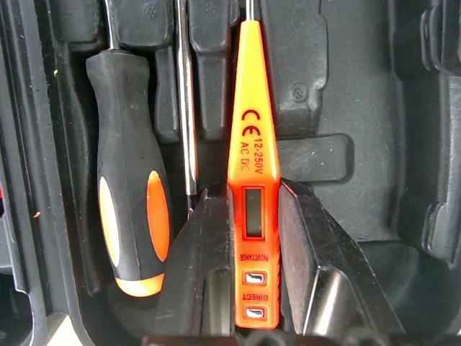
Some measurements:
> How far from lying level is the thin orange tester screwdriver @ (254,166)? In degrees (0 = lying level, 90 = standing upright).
0°.
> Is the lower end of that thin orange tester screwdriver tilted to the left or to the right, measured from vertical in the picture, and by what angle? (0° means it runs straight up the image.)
To the right by 2°.
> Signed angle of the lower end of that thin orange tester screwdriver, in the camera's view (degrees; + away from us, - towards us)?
8
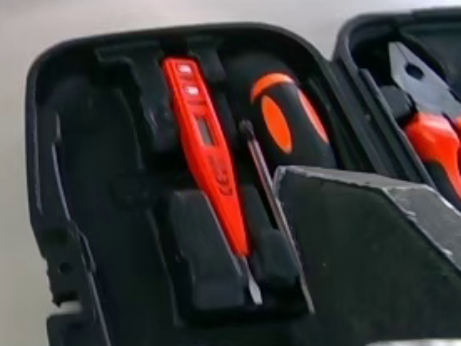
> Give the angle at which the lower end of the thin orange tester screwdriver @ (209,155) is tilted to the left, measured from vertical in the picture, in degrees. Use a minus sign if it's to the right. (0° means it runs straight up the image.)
-19
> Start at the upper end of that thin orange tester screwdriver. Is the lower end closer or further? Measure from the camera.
Closer.
